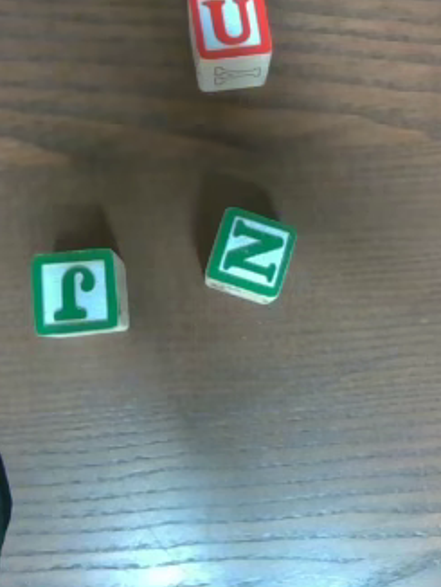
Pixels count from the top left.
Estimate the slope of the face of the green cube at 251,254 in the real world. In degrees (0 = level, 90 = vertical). 1 deg
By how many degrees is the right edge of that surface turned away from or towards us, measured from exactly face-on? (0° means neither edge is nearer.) 3 deg away
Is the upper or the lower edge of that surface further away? Upper
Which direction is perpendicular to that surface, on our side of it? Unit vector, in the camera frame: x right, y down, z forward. (0.01, -0.10, -1.00)
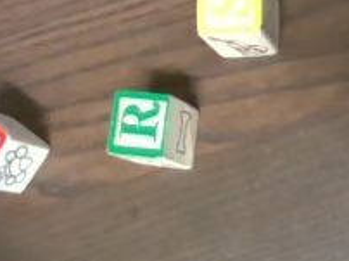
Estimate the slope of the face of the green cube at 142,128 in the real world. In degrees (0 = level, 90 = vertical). 1 deg
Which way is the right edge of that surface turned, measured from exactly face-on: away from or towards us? Towards
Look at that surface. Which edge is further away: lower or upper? Upper
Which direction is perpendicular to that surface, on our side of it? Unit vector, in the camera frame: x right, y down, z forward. (-0.43, -0.19, -0.88)
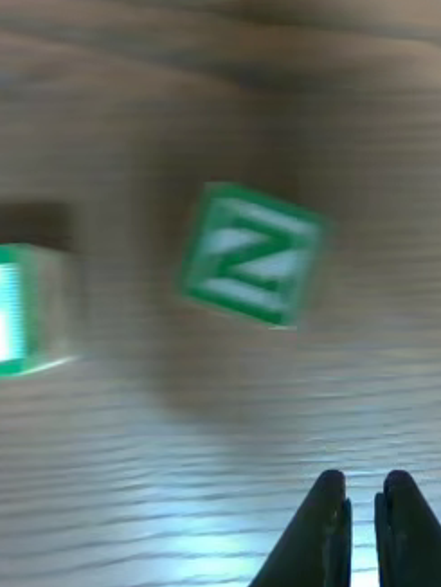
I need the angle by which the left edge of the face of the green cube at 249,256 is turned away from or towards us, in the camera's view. 2 deg away
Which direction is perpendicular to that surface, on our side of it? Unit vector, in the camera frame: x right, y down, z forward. (-0.08, -0.01, -1.00)
